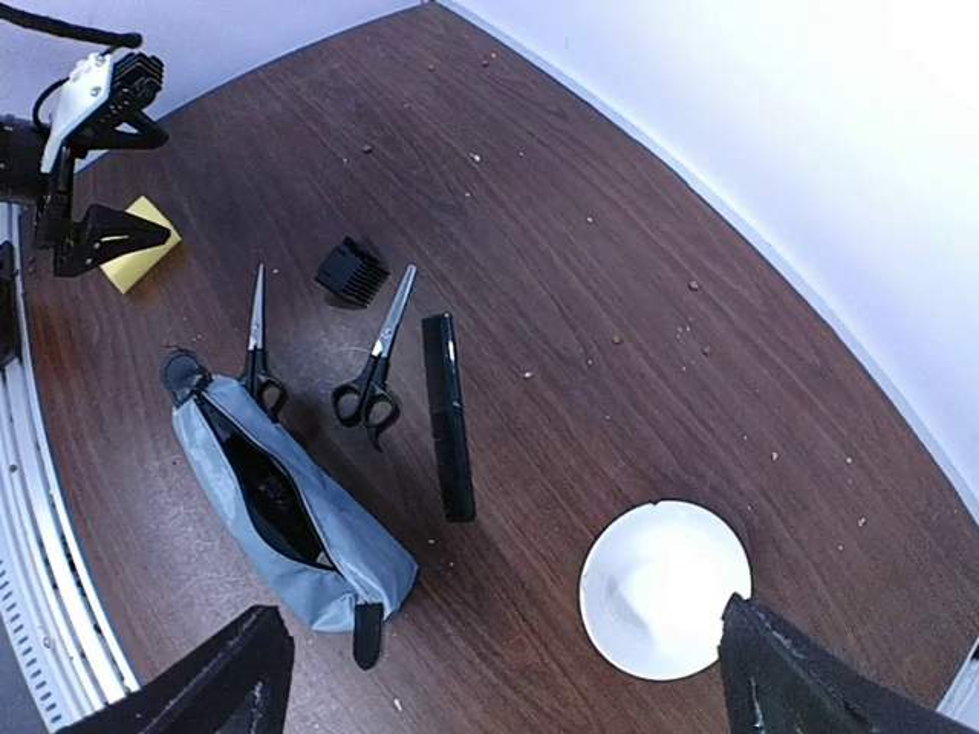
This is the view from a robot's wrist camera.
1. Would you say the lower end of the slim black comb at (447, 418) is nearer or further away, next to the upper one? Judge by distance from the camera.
Nearer
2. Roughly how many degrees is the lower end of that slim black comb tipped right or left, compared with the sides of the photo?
8 degrees right
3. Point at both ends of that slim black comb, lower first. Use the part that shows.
(462, 523) and (434, 314)
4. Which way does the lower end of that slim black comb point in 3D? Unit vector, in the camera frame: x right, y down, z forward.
[0.16, 0.90, -0.40]
